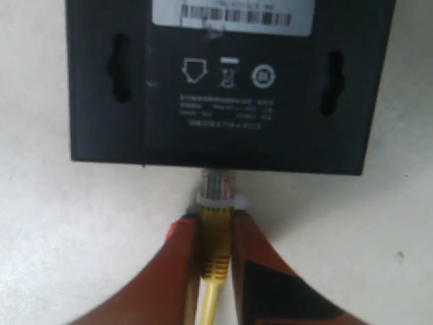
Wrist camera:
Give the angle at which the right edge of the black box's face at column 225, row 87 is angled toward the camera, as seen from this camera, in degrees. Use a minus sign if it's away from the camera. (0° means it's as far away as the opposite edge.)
-5

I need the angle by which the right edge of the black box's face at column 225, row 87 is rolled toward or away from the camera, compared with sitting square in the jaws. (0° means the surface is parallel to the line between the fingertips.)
away from the camera by 3 degrees

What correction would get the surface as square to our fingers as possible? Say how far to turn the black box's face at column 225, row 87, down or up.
turn it down by 5 degrees

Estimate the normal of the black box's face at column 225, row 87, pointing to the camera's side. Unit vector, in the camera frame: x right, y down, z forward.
[0.07, 0.31, -0.95]

